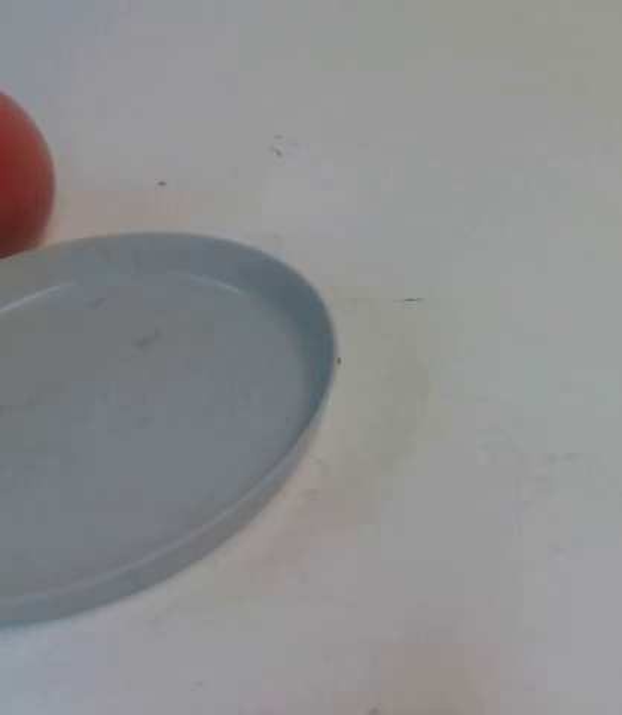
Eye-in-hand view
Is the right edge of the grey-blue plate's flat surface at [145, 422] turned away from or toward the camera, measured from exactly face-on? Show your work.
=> Normal (right, down, forward): (-0.13, -0.74, -0.66)
Result: Toward
